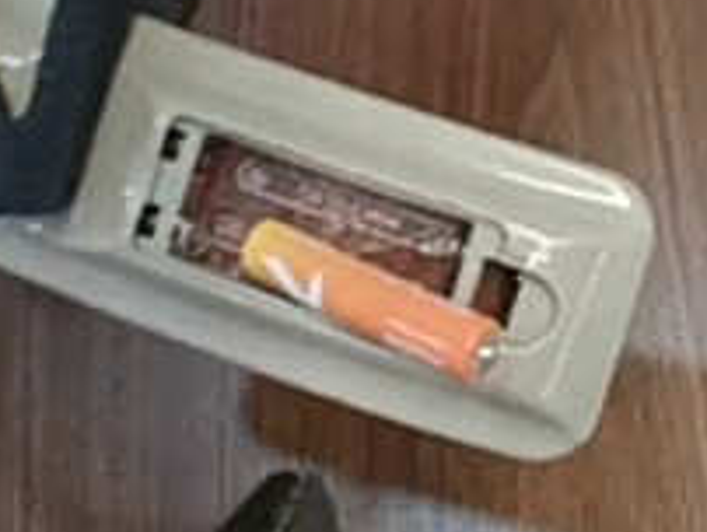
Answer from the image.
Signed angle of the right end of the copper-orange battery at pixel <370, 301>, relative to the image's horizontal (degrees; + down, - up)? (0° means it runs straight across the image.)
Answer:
25
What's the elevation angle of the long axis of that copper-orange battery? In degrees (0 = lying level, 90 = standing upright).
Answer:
6 degrees
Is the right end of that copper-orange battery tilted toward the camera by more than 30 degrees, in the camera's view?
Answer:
No
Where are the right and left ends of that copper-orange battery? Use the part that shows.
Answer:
<495, 358> and <246, 240>
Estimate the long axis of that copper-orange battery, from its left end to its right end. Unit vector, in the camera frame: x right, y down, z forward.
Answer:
(0.87, 0.41, -0.29)
